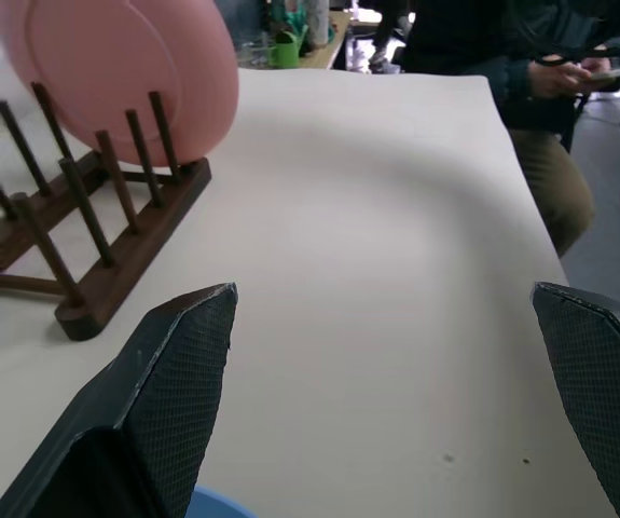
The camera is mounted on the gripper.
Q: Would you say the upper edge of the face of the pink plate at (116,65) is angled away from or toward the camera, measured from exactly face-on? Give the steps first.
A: Normal (right, down, forward): (-0.21, 0.65, -0.73)
Result: toward the camera
